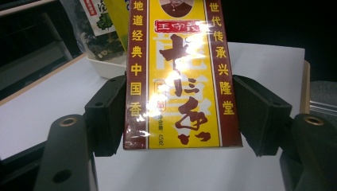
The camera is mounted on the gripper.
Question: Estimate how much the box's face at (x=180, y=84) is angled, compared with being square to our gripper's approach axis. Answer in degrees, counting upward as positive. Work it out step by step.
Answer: Normal (right, down, forward): [0.06, -0.33, -0.94]
Fingers: [0.00, -0.30, 0.95]
Result: 36

